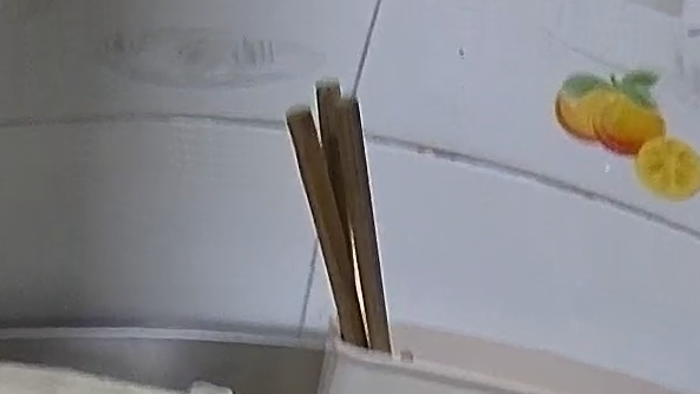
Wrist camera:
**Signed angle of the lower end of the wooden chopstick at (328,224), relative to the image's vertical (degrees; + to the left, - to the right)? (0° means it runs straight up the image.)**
-14

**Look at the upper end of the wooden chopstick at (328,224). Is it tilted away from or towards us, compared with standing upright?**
towards

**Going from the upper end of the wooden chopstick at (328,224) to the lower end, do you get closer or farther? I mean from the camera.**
farther

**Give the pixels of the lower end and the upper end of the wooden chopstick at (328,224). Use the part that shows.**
(358,346) and (297,105)

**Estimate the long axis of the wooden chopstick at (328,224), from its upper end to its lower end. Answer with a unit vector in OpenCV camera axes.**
[0.20, 0.91, 0.36]

